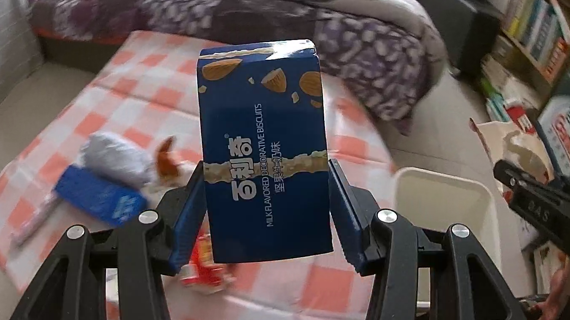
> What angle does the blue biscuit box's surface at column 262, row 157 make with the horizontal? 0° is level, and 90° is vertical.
44 degrees
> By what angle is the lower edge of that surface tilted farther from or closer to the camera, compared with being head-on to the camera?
farther from the camera by 6 degrees
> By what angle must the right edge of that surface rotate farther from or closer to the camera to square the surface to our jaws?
turn it farther from the camera by 1 degree
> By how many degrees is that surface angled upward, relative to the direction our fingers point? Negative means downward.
21
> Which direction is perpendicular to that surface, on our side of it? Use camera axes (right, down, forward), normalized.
(0.06, 0.12, -0.99)
